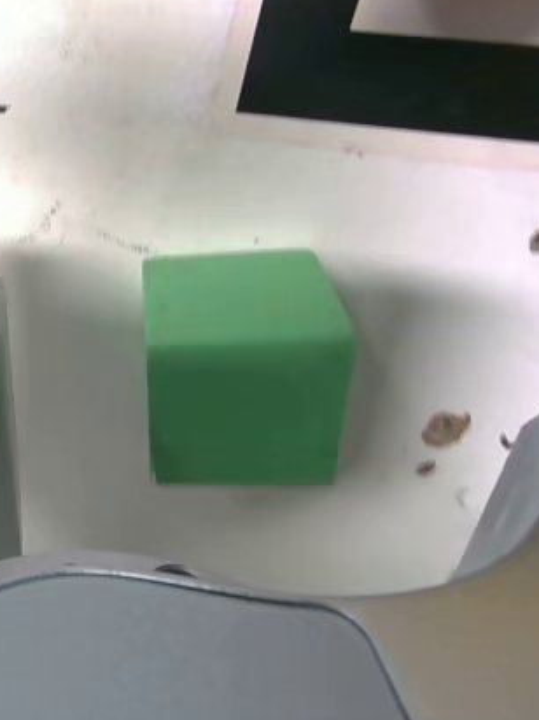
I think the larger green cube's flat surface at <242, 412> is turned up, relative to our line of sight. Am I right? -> No.
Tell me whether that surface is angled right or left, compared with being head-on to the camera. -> Right.
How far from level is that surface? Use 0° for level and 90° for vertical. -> 2°.
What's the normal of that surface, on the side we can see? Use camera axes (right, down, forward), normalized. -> [0.18, 0.53, -0.82]
